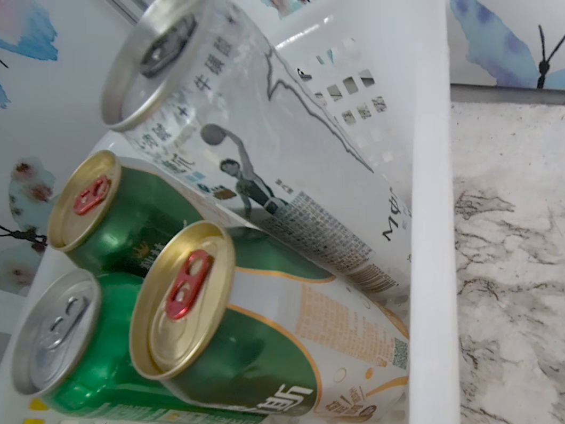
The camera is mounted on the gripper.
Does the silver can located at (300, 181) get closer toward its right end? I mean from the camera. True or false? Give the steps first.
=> Ends: right (417, 277); left (128, 37)
Axis, left to right (right, down, forward): (0.76, 0.50, 0.43)
Result: False.
